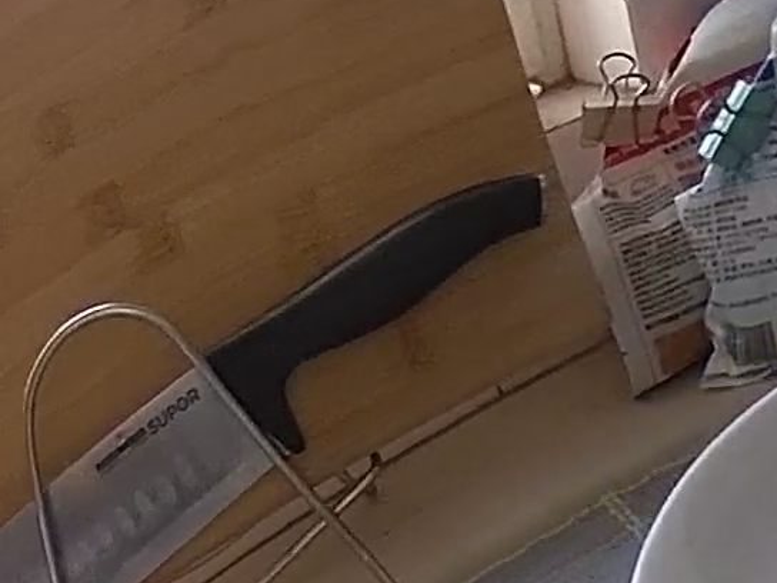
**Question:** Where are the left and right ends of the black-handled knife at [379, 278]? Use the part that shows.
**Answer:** [225, 389] and [542, 179]

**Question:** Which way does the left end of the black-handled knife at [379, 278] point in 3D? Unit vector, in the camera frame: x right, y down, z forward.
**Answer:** (-0.86, 0.50, 0.00)

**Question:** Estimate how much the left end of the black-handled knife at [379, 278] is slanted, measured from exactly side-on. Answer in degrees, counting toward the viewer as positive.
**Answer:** 0

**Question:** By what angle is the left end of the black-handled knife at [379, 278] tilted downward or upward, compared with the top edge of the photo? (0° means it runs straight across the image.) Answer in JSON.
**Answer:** {"direction": "down", "degrees": 34}

